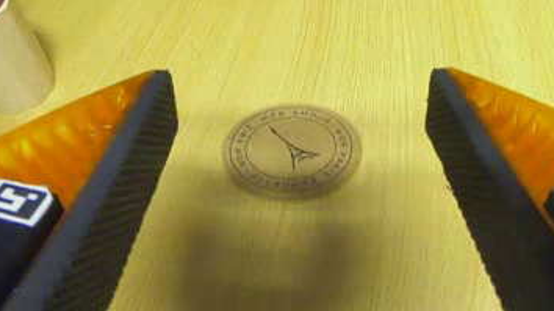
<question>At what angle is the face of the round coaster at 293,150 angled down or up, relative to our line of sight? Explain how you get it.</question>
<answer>Normal (right, down, forward): x=-0.07, y=-0.48, z=-0.88
Result: Up by 29°</answer>
